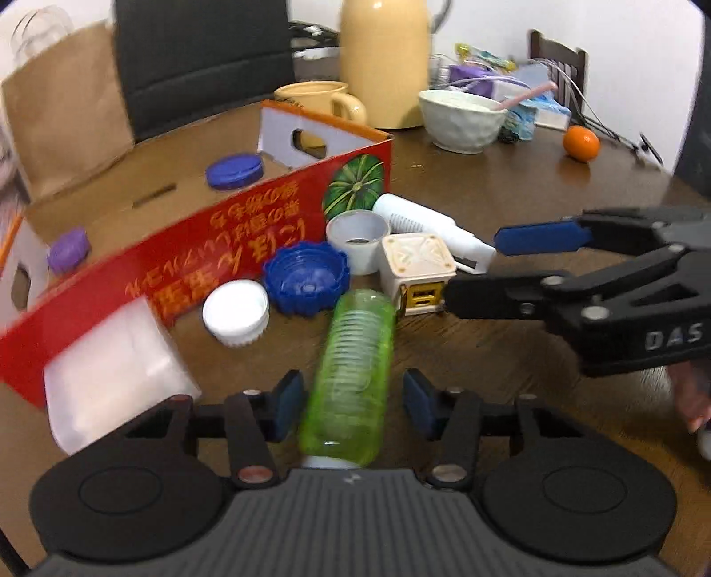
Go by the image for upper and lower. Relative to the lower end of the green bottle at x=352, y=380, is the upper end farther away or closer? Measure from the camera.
Farther away
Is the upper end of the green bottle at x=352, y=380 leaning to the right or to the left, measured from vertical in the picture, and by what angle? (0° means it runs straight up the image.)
11° to the right
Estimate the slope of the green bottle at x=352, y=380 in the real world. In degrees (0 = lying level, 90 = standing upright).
3°
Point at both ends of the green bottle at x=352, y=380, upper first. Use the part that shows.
x=369, y=289 and x=335, y=471
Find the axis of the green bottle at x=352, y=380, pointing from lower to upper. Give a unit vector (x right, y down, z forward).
x=0.16, y=-0.74, z=0.66
